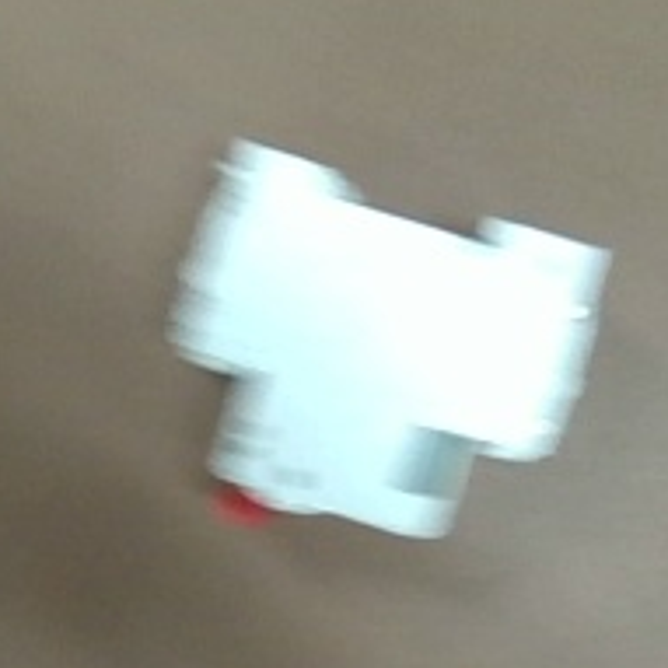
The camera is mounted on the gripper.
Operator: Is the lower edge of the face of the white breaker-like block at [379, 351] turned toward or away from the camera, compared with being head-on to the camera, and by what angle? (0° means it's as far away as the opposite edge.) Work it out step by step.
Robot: Normal (right, down, forward): (-0.02, -0.08, -1.00)
Result: 4 deg toward.
